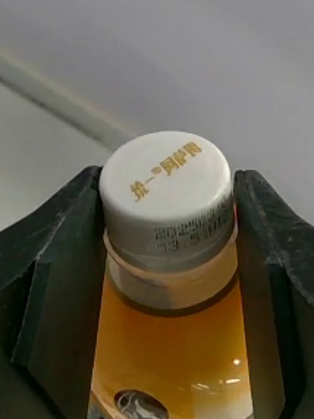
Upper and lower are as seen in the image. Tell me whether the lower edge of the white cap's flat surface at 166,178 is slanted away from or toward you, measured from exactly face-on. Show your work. Normal (right, down, forward): [-0.10, -0.64, -0.76]
Result: toward me
